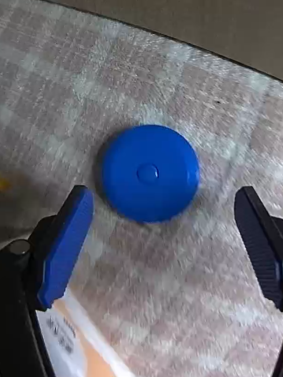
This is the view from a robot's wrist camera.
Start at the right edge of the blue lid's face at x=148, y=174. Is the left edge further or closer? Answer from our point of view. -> further
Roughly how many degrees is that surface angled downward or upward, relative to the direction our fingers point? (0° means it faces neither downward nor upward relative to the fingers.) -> 25° upward
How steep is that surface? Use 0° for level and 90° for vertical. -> 1°
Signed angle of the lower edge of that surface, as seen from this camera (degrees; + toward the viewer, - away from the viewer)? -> -1
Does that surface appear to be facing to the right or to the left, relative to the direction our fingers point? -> to the left
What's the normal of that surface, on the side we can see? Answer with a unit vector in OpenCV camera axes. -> (-0.24, 0.07, -0.97)
